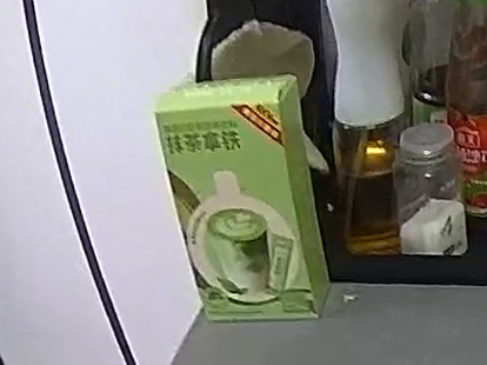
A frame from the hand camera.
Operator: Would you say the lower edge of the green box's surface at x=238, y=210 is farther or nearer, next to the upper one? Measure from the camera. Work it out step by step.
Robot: Normal (right, down, forward): (-0.35, 0.51, -0.78)
Result: farther
